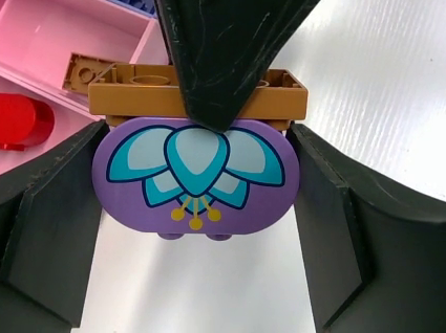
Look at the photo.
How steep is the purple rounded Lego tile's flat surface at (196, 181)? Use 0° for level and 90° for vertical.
26 deg
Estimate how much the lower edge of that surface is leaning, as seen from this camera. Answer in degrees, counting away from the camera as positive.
26
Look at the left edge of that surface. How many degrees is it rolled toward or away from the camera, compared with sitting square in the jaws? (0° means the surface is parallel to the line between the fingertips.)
1 deg toward the camera
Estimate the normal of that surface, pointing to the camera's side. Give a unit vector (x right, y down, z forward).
x=0.04, y=0.40, z=-0.91
